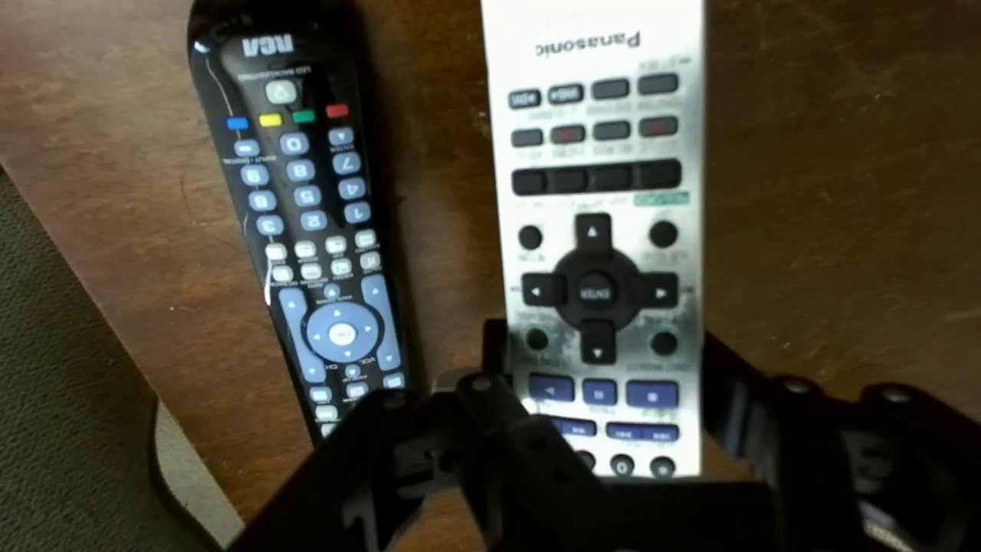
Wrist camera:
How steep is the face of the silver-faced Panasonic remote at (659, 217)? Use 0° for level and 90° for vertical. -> 27°
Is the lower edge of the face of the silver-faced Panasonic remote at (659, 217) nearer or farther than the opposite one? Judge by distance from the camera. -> farther
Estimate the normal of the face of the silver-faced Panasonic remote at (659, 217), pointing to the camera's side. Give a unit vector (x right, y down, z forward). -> (-0.29, 0.28, -0.91)
